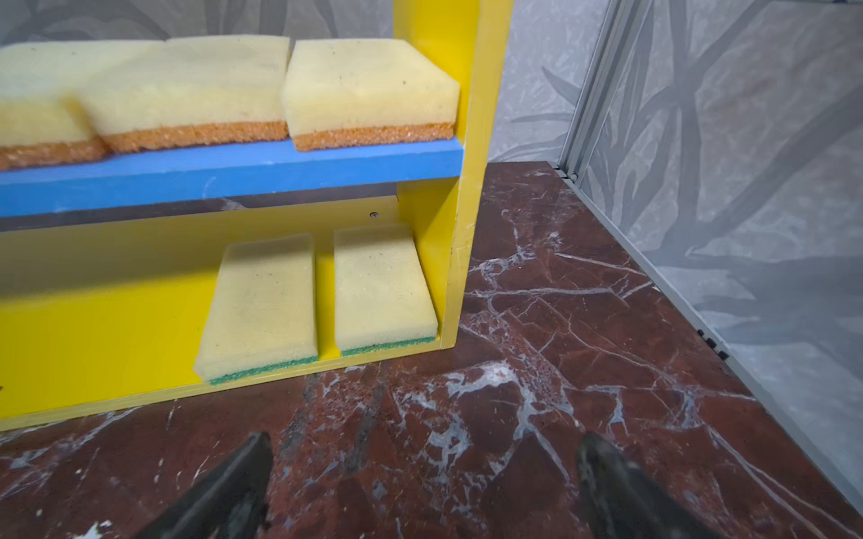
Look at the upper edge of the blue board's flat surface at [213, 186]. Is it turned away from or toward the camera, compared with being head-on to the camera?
Toward.

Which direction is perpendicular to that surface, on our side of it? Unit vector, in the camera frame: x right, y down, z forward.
x=0.25, y=0.62, z=-0.75

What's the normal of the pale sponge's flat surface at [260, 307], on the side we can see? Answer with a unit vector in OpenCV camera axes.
x=0.08, y=-0.74, z=-0.66

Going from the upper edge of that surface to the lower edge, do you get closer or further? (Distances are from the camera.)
Closer.

